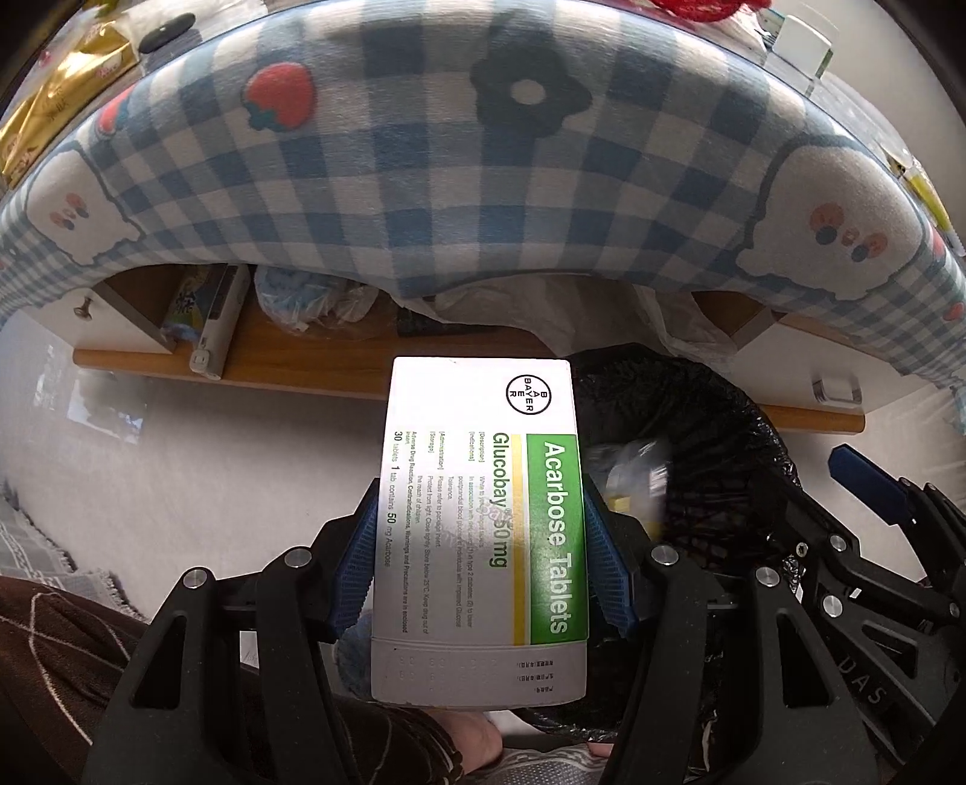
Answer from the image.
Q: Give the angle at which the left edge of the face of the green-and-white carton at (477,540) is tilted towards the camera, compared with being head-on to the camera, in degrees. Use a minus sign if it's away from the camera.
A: 1
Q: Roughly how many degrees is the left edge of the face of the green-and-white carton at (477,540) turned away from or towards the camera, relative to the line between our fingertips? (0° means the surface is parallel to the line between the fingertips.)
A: 0°.
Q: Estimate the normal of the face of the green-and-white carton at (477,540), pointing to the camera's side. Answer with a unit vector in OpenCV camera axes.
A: x=0.03, y=-0.48, z=-0.88
